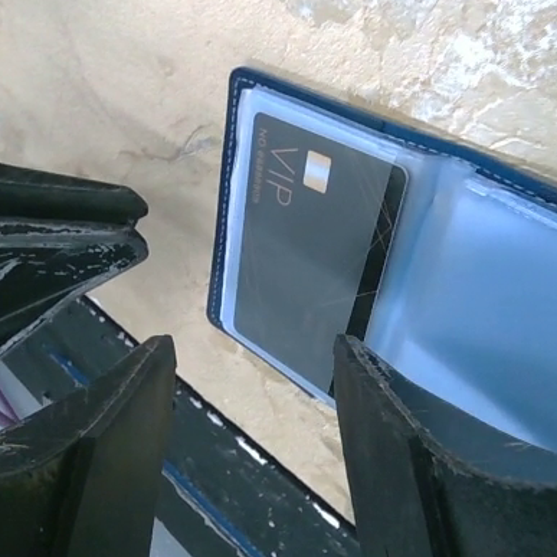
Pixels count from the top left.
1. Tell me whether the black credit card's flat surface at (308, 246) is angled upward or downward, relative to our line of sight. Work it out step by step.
Normal (right, down, forward): x=-0.65, y=0.34, z=-0.68
Result: Down.
